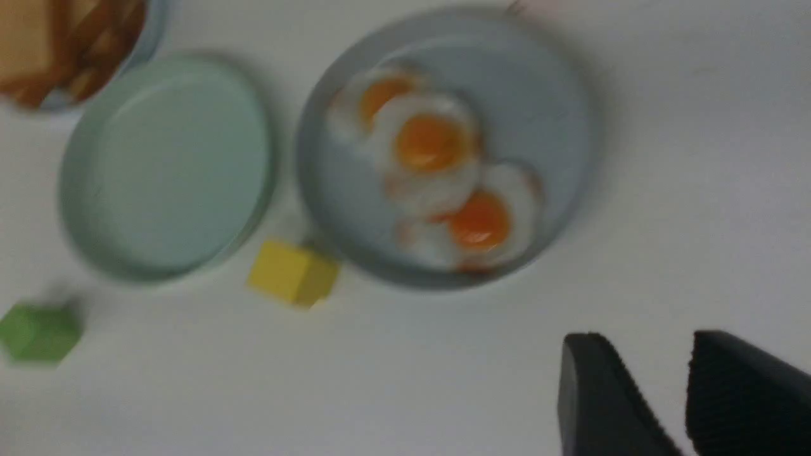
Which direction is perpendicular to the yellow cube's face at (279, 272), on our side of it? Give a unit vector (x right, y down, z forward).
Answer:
x=-0.36, y=-0.24, z=-0.90
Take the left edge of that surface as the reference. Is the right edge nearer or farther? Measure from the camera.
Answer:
nearer
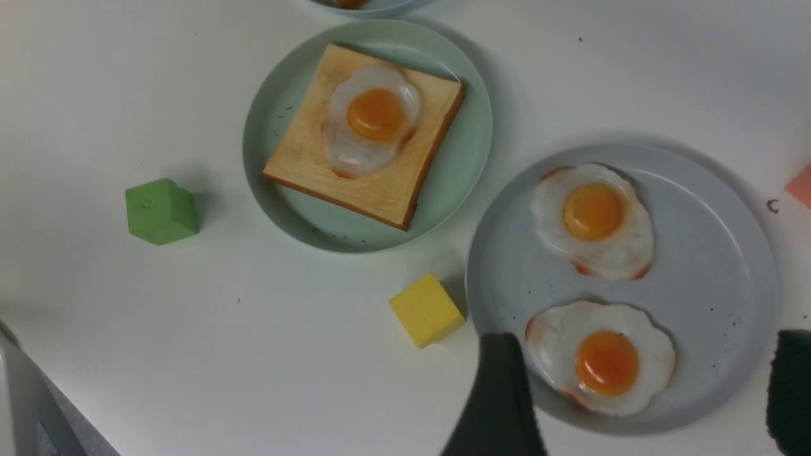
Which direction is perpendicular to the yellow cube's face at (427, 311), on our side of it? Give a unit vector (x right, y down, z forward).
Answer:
x=-0.18, y=-0.27, z=-0.95
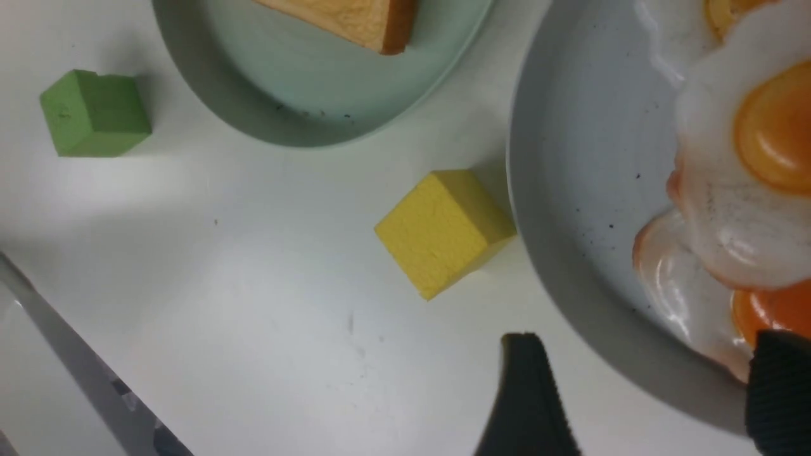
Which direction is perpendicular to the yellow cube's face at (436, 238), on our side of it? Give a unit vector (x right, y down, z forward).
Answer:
x=-0.47, y=0.11, z=-0.87
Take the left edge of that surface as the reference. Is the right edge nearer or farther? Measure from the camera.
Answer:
nearer
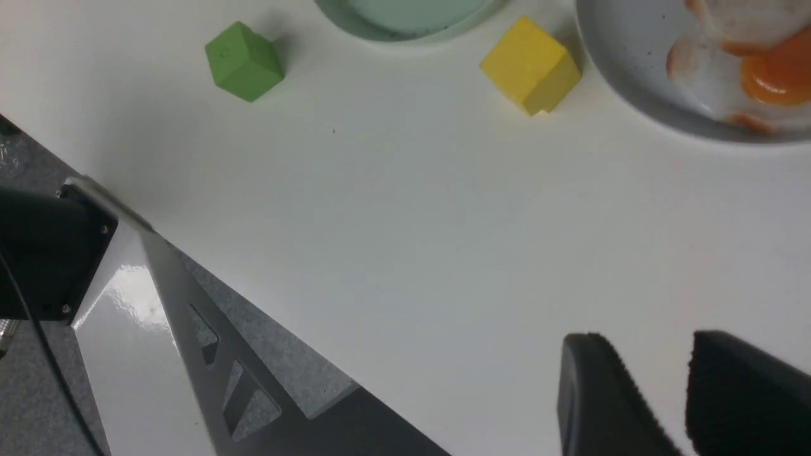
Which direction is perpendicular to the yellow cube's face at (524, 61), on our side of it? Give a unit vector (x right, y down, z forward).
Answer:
x=-0.47, y=-0.14, z=-0.87
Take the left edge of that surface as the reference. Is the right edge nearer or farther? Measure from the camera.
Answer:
nearer
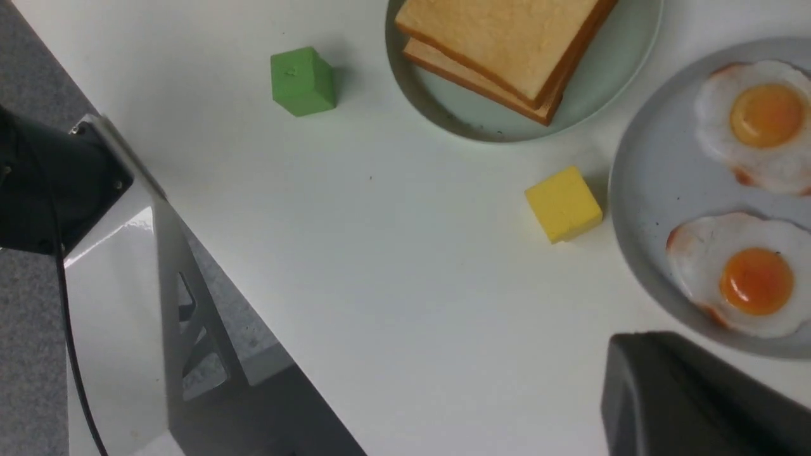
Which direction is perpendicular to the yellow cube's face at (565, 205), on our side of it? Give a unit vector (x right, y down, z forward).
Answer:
x=-0.30, y=-0.15, z=-0.94
